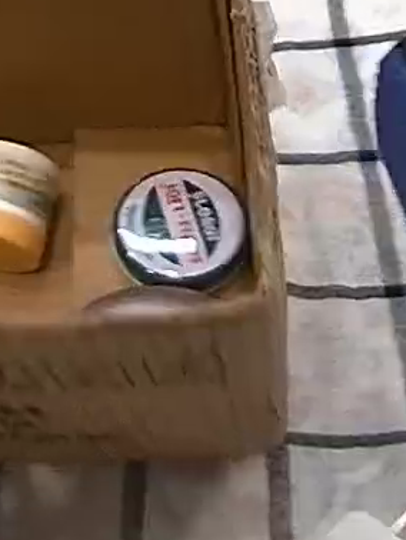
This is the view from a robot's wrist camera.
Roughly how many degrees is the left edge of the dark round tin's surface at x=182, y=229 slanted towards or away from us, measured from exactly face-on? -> 1 deg towards.
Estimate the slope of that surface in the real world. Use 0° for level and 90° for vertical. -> 7 deg.
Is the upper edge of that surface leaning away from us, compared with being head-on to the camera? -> Yes.
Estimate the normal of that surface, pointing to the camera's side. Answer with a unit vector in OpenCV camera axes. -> [0.03, -0.38, -0.92]
